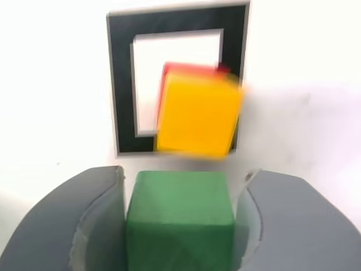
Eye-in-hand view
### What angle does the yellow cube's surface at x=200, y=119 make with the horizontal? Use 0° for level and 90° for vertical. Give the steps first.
Normal (right, down, forward): x=0.02, y=0.23, z=-0.97
Up: x=0.07, y=0.29, z=-0.95
Result: 5 degrees

